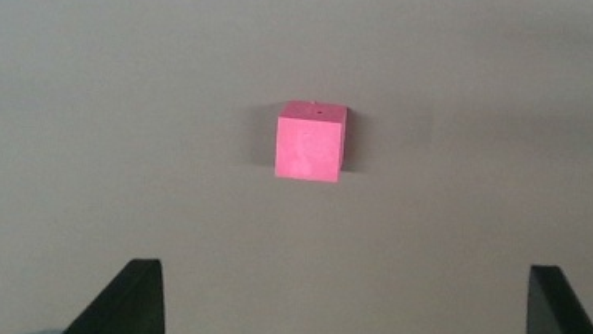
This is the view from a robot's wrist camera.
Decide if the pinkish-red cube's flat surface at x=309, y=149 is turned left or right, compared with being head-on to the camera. Left.
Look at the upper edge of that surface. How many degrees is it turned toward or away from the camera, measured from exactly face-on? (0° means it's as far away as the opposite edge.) Toward the camera by 18°.
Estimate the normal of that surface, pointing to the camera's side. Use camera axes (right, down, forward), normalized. x=-0.19, y=0.33, z=-0.93
